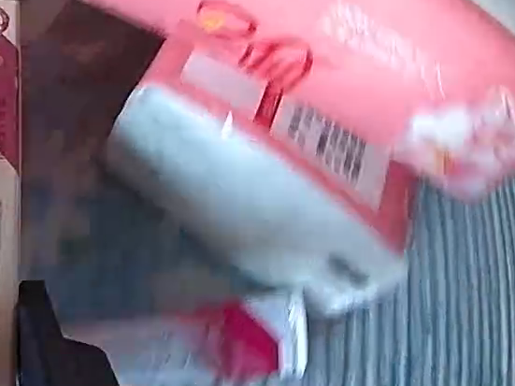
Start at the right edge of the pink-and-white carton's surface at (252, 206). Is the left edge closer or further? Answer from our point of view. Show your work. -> Normal (right, down, forward): [-0.34, 0.75, -0.57]
Result: further
